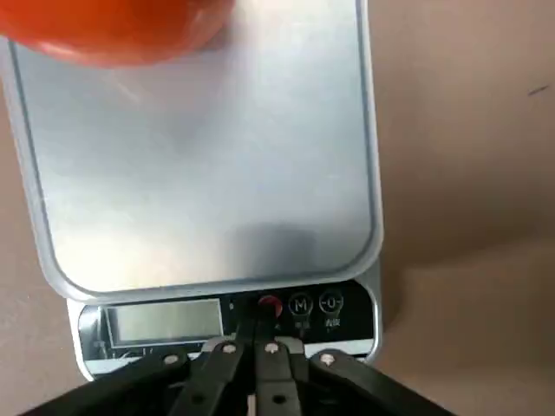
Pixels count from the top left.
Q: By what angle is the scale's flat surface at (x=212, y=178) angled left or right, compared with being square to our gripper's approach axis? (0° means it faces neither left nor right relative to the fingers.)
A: 2 degrees right.
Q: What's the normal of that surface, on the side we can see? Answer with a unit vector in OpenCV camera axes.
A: x=0.01, y=0.09, z=-1.00
